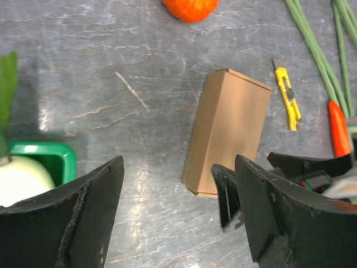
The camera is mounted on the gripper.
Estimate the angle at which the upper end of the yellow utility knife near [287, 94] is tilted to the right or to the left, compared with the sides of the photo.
17 degrees left

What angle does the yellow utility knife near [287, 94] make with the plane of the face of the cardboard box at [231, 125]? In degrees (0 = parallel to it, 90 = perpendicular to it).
1 degree

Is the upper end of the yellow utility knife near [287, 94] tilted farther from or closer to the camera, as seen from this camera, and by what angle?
17 degrees closer

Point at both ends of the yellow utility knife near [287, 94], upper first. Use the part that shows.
[276, 58] and [298, 130]

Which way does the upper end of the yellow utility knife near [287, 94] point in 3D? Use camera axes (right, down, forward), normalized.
(-0.41, -0.87, -0.27)

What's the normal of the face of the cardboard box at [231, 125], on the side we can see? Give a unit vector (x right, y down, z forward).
(0.40, 0.10, -0.91)

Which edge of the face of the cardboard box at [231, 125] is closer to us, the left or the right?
left

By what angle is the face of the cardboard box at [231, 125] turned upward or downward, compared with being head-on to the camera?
5 degrees down

